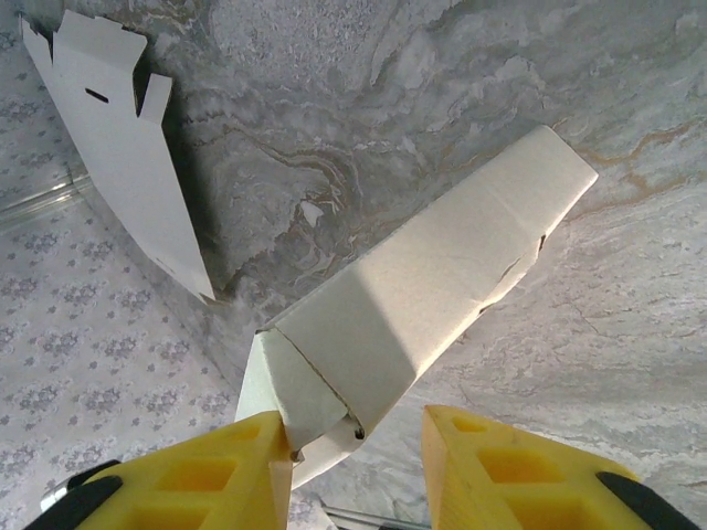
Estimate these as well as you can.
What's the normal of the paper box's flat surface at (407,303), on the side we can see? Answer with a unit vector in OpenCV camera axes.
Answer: (0.22, -0.48, -0.85)
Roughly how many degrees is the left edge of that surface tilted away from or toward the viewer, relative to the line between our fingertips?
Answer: Toward by 14 degrees
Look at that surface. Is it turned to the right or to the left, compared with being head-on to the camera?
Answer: Right
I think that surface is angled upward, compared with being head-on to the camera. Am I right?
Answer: Yes
